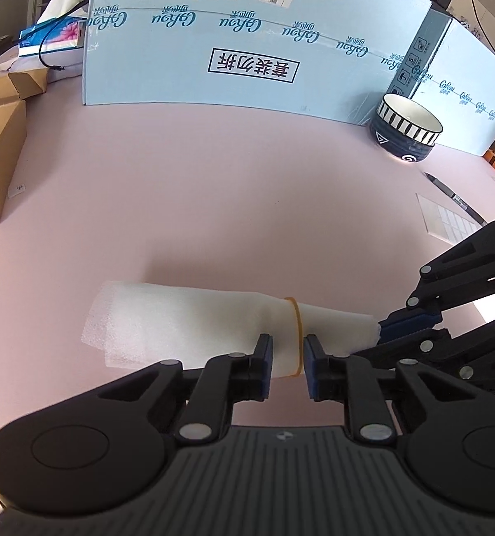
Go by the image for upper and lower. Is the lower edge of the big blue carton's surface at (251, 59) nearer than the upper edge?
nope
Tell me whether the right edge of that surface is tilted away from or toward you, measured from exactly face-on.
away
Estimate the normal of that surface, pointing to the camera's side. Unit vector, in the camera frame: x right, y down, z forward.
[0.26, 0.79, -0.55]
